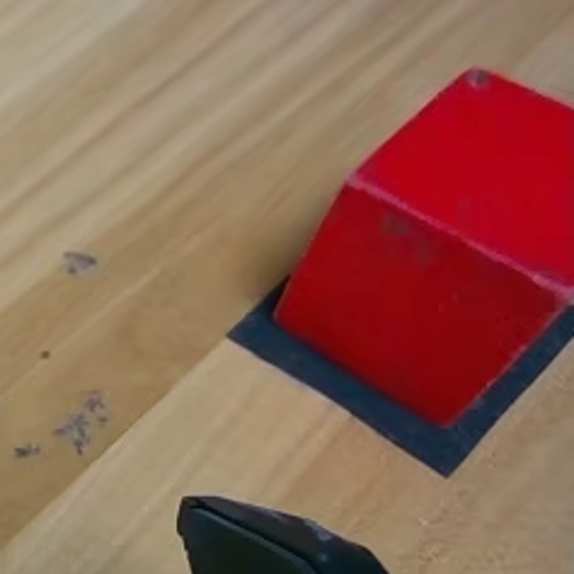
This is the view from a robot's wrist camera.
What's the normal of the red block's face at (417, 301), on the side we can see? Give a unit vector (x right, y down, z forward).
(-0.52, 0.52, -0.68)
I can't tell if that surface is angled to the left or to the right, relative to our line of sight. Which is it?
To the left.
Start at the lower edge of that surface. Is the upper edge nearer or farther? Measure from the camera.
Nearer.
